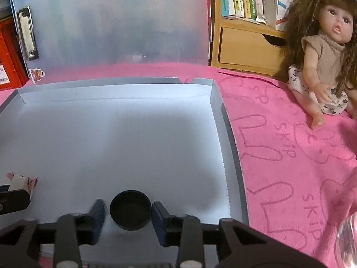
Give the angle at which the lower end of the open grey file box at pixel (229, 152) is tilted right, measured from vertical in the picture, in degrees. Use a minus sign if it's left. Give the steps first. Ends: lower (239, 225); upper (210, 80)
Result: 11
